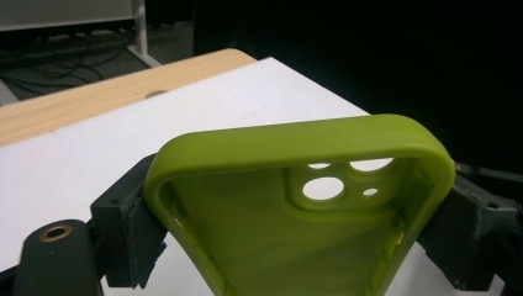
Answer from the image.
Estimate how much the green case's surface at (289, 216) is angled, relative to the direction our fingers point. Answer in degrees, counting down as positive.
20
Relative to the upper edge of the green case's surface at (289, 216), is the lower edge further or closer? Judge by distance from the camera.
further
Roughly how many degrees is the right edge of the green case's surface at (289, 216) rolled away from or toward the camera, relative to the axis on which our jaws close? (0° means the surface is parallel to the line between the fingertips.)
0°
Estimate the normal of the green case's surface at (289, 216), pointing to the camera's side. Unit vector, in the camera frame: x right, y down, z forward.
[0.00, 0.62, -0.78]
